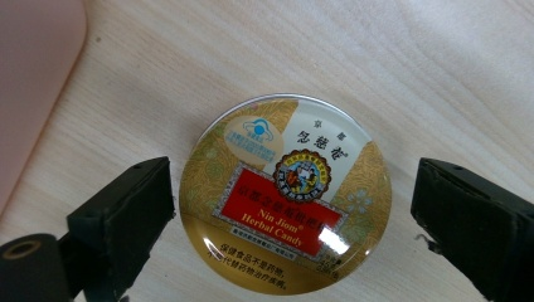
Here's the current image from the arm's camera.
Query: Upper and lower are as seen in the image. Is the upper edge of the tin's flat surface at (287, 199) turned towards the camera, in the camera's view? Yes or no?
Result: yes
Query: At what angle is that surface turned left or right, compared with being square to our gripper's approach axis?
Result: 0°
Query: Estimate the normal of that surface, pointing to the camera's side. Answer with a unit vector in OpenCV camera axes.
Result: [0.00, 0.23, -0.97]
